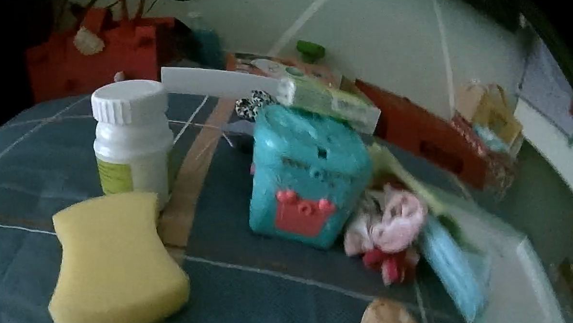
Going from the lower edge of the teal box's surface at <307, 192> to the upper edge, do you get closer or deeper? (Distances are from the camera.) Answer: Closer.
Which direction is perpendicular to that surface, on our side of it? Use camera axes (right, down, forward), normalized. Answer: (-0.01, 0.54, -0.84)
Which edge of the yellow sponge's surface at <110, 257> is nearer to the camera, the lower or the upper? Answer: The lower edge.
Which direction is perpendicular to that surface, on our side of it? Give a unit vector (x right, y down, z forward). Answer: (0.27, -0.86, -0.44)
